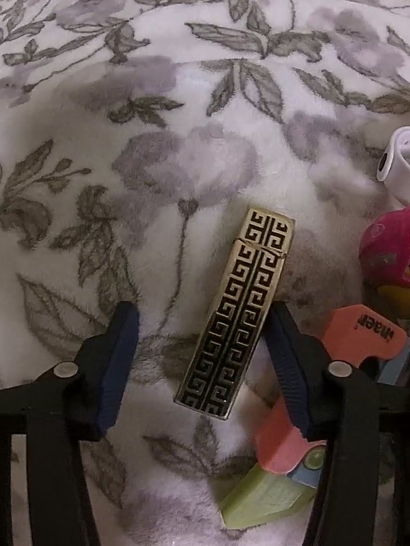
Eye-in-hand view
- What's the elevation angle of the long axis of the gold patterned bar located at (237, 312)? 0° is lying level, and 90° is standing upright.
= 0°
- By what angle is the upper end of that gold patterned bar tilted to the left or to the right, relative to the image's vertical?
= right by 19°
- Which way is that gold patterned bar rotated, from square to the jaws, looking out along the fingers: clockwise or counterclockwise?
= CW
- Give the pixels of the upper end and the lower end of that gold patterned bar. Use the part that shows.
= (269, 211) and (199, 411)
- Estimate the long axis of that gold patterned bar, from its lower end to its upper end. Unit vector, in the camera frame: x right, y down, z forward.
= [0.34, -0.92, 0.18]
